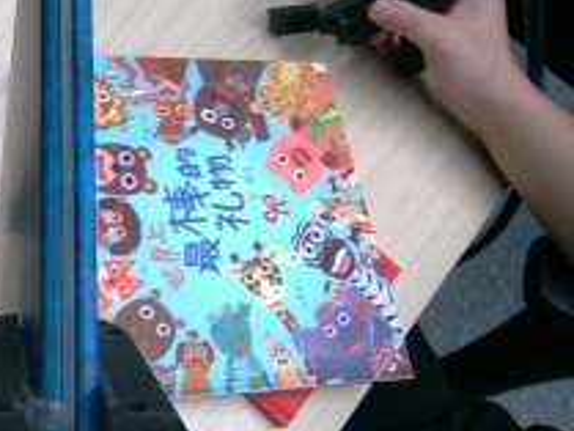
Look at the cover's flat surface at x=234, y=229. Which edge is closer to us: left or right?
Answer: the left edge
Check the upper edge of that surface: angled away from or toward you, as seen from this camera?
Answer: away from me
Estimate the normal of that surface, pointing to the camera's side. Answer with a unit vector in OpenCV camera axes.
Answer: (0.55, -0.42, -0.73)
